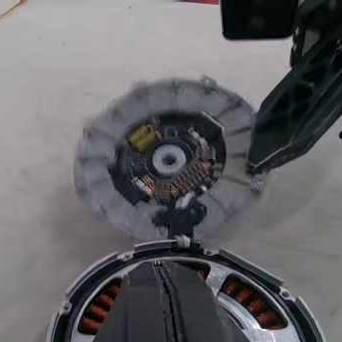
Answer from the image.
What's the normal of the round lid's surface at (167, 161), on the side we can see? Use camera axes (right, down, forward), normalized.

x=-0.03, y=-0.29, z=-0.96

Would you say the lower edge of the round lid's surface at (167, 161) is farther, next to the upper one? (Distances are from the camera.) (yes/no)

no

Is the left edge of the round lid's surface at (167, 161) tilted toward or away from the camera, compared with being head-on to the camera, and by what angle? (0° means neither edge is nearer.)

3° away

